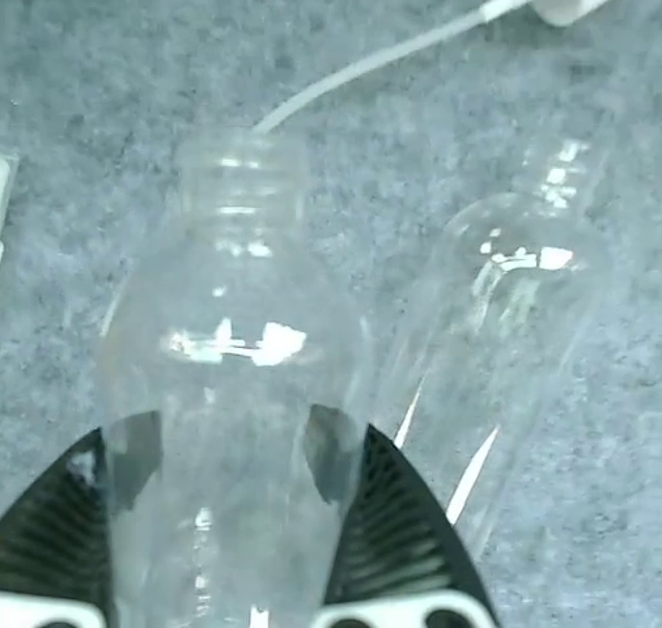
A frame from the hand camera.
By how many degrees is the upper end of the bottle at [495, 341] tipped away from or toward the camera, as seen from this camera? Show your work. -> Ends: upper [564, 133]; lower [429, 538]
Axis, lower to upper (right, down, forward): [0.23, -0.94, -0.24]
Result: 14° toward
